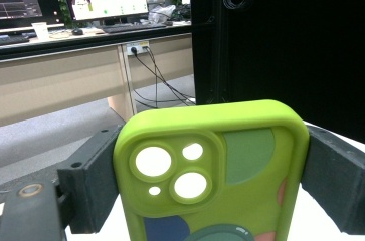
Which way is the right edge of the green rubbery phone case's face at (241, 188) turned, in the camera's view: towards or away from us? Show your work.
Normal (right, down, forward): (0.07, 0.31, -0.95)
Result: Away from us
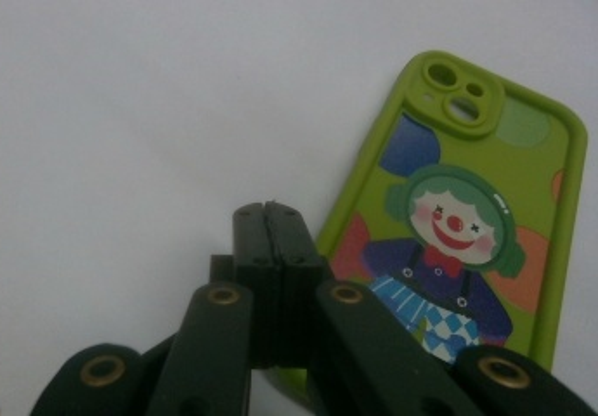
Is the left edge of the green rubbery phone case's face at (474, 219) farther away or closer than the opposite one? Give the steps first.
Normal (right, down, forward): (0.24, -0.43, -0.87)
Result: Closer
